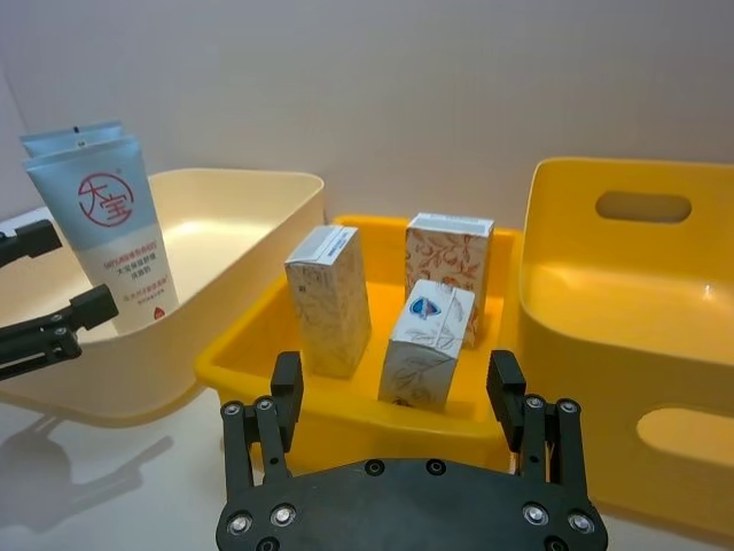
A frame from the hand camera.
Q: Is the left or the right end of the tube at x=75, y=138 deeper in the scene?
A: Right
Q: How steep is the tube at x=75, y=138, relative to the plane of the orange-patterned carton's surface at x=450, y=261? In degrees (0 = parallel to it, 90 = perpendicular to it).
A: 68 degrees
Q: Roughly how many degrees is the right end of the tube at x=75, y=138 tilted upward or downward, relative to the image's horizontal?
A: Up by 11 degrees
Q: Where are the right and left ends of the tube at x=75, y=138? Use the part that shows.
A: x=123, y=128 and x=24, y=147
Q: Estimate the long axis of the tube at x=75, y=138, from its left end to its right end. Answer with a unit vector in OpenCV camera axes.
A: x=0.68, y=-0.39, z=0.62
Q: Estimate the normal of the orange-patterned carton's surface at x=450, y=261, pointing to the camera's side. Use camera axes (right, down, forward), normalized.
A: x=-0.36, y=0.43, z=-0.83
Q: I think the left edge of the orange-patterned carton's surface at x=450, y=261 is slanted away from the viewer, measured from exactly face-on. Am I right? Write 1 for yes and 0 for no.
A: 1
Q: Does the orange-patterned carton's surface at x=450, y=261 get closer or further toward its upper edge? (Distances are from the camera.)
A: Closer
